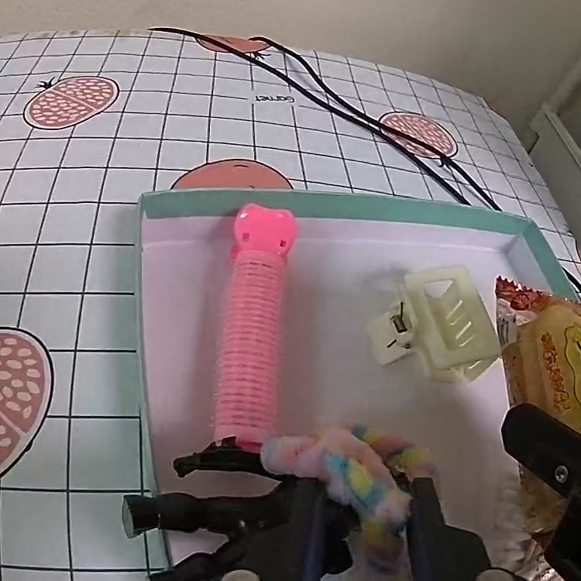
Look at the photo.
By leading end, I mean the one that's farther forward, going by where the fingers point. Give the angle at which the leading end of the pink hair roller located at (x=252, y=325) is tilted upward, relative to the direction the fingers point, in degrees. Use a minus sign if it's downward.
49
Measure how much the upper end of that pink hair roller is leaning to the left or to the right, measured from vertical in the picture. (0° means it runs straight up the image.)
5° right.
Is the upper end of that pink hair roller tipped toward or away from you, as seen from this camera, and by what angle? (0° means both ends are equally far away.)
33° away.
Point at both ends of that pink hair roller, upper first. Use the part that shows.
(x=266, y=204) and (x=244, y=447)
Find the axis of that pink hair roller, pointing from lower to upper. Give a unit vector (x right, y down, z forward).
(0.04, -0.82, 0.58)
